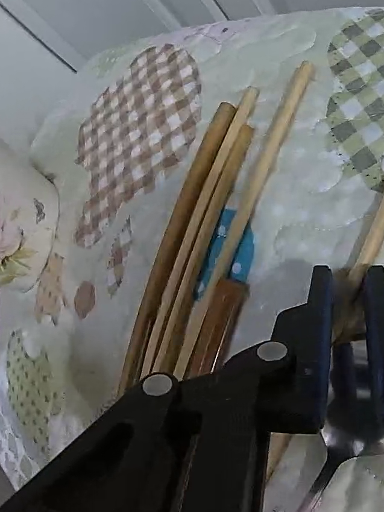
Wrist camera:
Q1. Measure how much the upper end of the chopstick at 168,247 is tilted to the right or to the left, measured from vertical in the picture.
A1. 20 degrees right

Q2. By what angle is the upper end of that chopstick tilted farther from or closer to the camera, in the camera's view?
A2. 1 degree closer

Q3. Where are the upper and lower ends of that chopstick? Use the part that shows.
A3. 230,103 and 123,396

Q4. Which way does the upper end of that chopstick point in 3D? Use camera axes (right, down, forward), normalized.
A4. [0.36, -0.93, -0.01]

